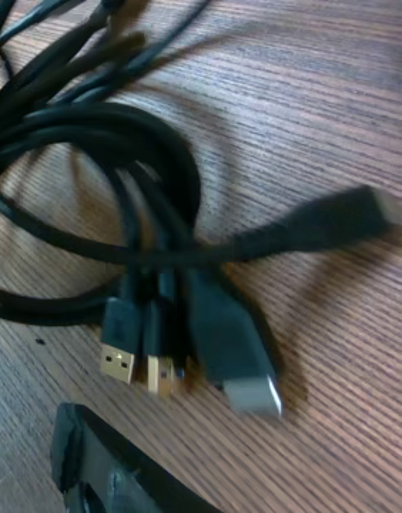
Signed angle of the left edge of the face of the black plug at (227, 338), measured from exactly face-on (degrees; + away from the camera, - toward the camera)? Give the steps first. Normal (right, down, forward): (-0.29, -0.13, -0.95)
Result: 15
